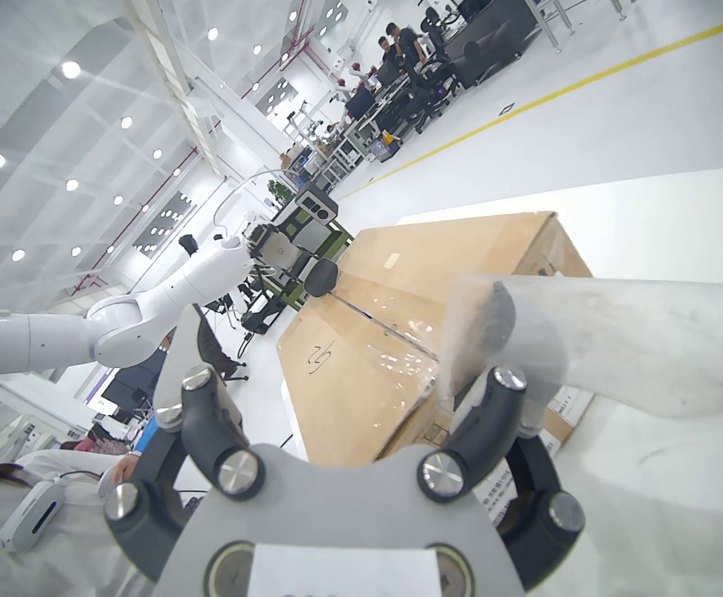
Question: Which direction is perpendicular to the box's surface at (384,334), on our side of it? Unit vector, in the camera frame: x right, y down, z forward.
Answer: [-0.72, -0.56, -0.42]

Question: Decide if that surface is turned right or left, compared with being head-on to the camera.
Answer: Left.

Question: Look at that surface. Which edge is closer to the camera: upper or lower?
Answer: The lower edge.

